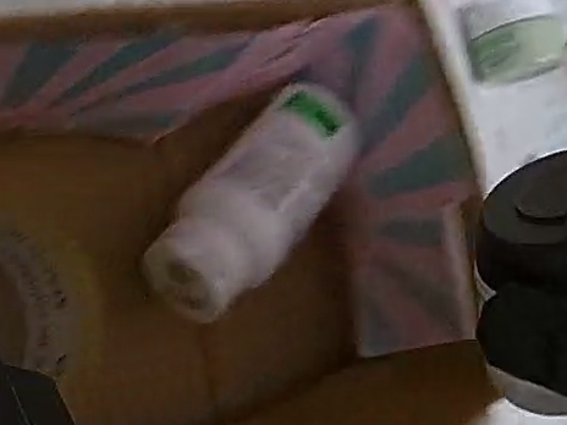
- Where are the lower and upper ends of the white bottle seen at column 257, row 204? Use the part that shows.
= column 172, row 308 and column 334, row 96
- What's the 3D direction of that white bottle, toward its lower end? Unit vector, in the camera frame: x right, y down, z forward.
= x=-0.53, y=0.67, z=-0.52
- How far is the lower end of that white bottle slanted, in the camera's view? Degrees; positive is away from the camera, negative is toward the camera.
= -31
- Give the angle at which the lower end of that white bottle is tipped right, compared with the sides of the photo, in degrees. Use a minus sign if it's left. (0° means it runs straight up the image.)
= -37
